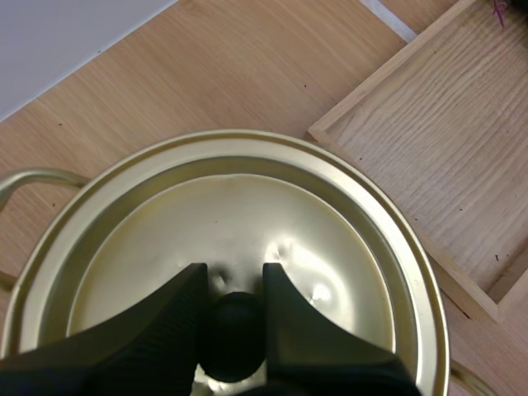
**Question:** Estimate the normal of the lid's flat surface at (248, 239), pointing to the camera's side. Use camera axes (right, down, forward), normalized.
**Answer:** x=0.03, y=-0.16, z=-0.99

